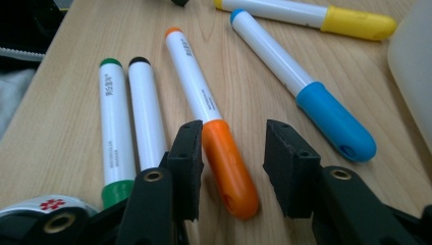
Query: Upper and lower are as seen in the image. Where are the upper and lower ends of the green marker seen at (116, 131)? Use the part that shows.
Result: (109, 58) and (123, 205)
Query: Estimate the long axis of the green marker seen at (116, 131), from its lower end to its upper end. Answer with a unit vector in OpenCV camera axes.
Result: [-0.31, -0.80, 0.51]
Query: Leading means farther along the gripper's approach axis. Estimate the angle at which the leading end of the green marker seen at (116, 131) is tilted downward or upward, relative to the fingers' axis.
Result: 39 deg upward
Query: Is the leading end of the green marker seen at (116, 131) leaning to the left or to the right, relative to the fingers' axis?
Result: to the left
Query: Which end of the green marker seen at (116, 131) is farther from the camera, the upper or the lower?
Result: the upper end
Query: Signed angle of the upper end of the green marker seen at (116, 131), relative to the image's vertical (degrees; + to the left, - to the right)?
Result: 5
